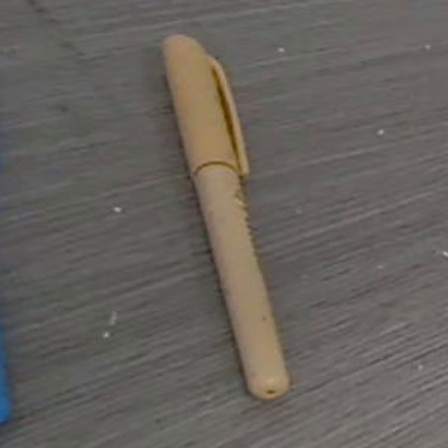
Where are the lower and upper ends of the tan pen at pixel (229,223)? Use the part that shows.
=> (268,400) and (187,35)
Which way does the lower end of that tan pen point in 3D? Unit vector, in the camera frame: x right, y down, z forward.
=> (0.12, 0.73, -0.67)
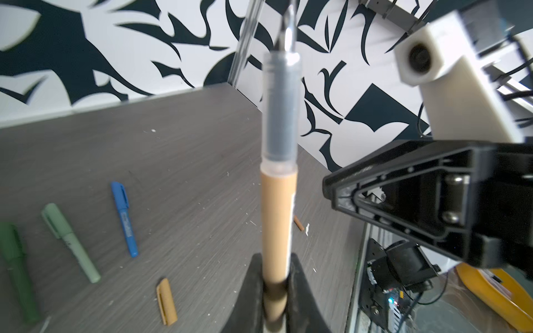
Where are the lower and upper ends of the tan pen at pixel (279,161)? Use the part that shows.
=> (272,325) and (286,0)
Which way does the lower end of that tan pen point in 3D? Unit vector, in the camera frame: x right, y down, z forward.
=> (-0.01, 0.91, 0.42)
